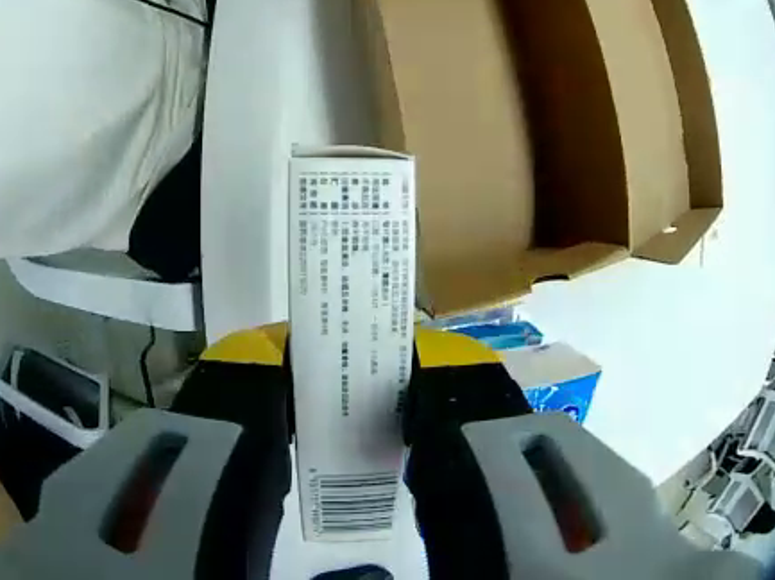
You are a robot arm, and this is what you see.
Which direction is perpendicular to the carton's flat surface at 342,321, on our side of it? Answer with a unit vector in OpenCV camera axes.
(0.18, 0.24, -0.95)
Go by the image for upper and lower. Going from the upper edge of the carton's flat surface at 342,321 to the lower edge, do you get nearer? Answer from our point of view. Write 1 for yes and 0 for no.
0
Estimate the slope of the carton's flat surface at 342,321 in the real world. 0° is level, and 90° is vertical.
2 degrees.
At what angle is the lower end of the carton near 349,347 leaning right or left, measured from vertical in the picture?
2 degrees right.
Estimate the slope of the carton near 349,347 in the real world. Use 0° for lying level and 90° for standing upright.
2 degrees.
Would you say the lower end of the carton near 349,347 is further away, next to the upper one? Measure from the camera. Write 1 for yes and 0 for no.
1
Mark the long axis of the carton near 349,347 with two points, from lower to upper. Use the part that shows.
355,540 and 342,147
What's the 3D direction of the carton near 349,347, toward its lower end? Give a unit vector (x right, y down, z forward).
(0.03, 0.97, 0.25)
